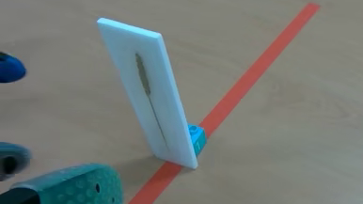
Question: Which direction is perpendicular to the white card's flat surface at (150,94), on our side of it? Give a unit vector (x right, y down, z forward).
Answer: x=-0.50, y=0.65, z=-0.58

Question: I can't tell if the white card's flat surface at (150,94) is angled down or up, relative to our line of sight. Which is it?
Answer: down

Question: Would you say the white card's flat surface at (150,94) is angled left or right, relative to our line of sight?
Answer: left

